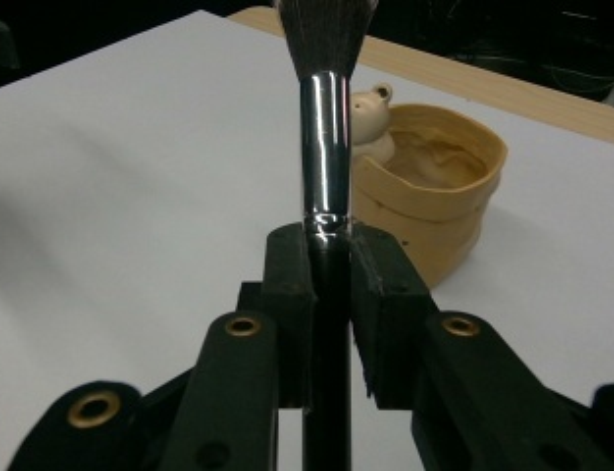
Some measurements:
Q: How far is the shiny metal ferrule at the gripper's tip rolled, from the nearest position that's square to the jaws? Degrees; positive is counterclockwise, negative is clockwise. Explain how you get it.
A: Ends: upper (324, 71); lower (328, 248)
Axis, lower to upper (right, down, forward): (-0.02, -1.00, 0.08)
Fingers: (-0.04, -0.31, 0.95)
Result: 1
